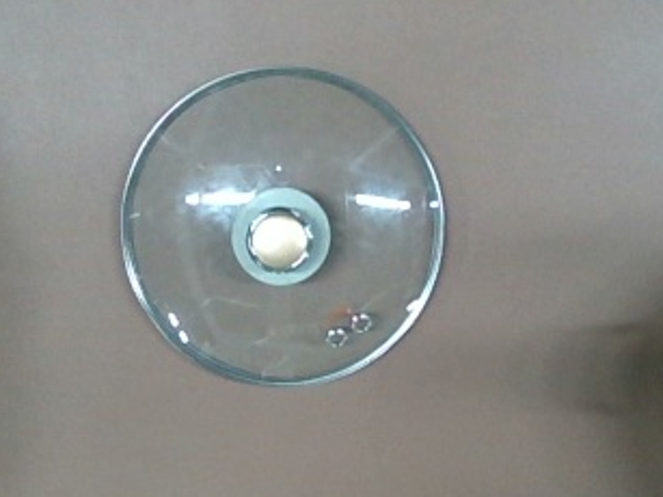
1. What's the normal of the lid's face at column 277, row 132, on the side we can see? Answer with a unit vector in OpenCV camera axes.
[0.02, 0.13, -0.99]
